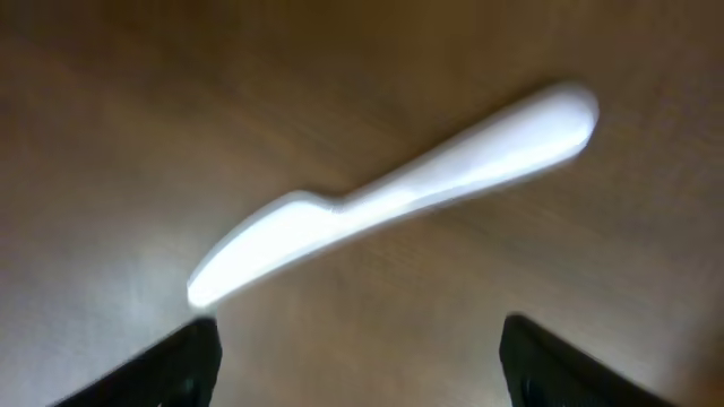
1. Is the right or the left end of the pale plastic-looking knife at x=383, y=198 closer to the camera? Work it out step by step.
Ends: right x=600, y=111; left x=180, y=280
Axis, left to right (right, down, forward): (0.90, -0.36, -0.25)
Result: the right end
